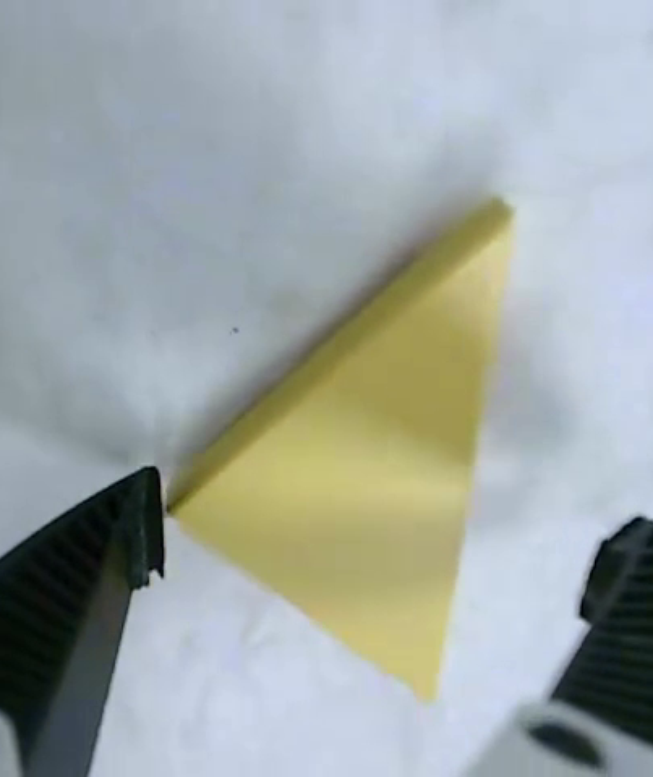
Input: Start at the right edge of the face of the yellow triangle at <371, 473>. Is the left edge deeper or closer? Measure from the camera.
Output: closer
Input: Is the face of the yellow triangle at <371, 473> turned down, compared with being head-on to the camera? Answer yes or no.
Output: yes
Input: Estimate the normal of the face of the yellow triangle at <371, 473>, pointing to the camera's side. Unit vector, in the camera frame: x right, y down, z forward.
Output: x=0.14, y=0.53, z=-0.83
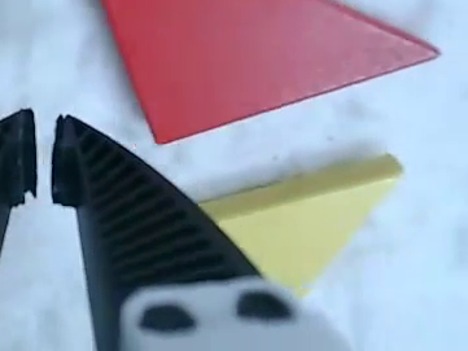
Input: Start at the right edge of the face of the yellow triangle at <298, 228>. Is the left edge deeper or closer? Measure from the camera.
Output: closer
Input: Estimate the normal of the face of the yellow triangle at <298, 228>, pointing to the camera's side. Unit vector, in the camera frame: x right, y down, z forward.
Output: x=0.18, y=0.53, z=-0.83
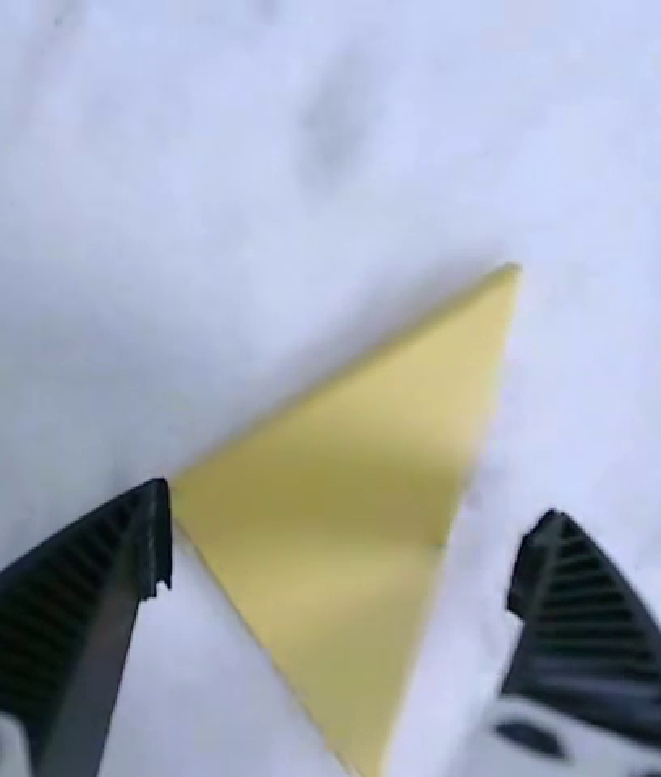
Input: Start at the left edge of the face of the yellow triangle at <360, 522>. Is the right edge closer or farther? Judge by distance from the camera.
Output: farther
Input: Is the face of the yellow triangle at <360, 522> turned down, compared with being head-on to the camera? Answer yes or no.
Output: yes
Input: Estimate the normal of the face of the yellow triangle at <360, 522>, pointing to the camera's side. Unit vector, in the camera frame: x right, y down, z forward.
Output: x=0.18, y=0.28, z=-0.95
